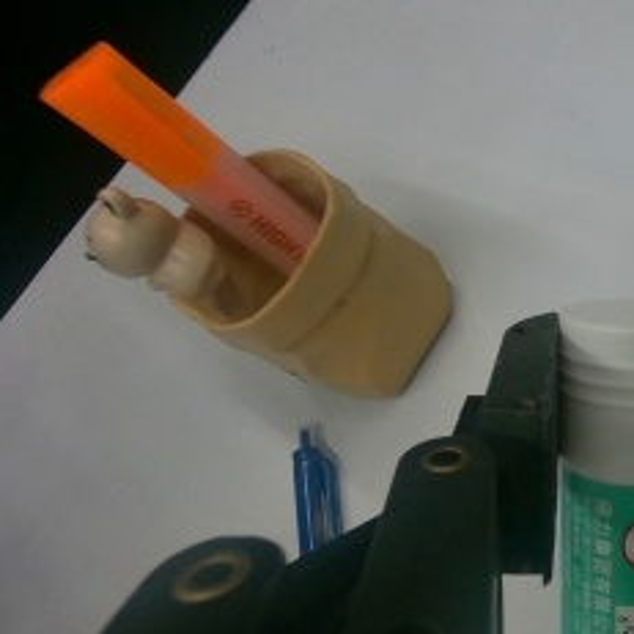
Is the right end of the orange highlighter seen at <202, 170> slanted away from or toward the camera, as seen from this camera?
away from the camera
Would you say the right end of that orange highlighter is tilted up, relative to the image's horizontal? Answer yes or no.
no
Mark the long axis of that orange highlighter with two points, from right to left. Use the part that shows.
<308, 252> and <67, 67>
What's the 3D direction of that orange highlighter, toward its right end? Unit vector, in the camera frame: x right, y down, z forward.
x=0.68, y=0.49, z=0.55
